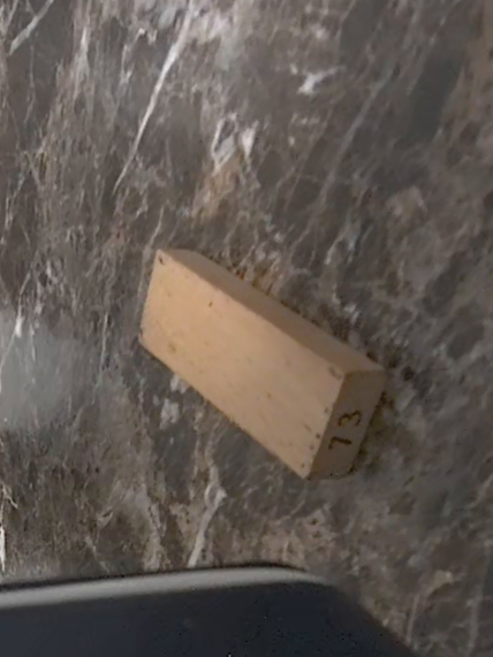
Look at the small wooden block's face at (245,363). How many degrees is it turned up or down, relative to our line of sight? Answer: 0 degrees
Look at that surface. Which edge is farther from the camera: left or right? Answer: left
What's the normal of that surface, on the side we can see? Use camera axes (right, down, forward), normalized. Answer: (-0.74, -0.02, -0.68)
